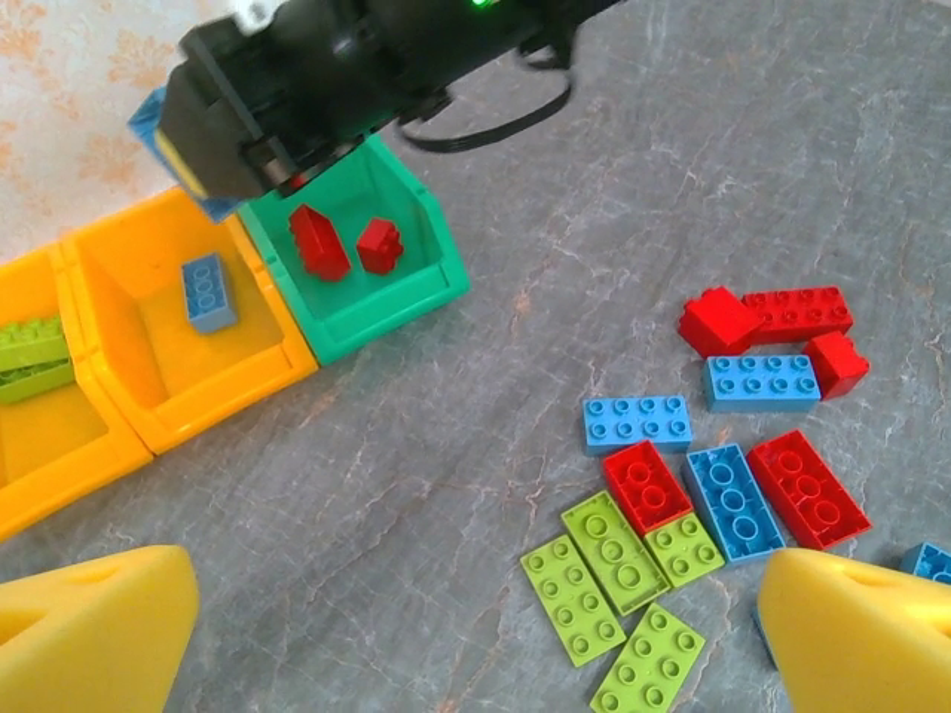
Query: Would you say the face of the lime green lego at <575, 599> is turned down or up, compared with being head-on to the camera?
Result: up
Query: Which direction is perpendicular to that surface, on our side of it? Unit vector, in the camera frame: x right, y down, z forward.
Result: x=-0.12, y=-0.51, z=-0.85
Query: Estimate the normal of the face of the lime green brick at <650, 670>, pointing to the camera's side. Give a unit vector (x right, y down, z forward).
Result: x=-0.11, y=-0.51, z=-0.85
